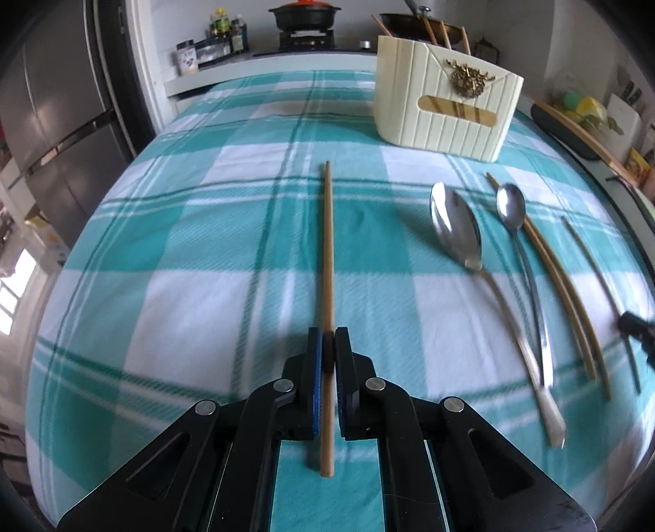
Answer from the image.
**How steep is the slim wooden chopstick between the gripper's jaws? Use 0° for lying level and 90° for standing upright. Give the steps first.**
Ends: lower (327, 476); upper (328, 161)
Axis, upper to lower (right, down, forward): (0.00, 0.80, -0.60)
Up: (0.00, -0.59, -0.81)
Result: 1 degree

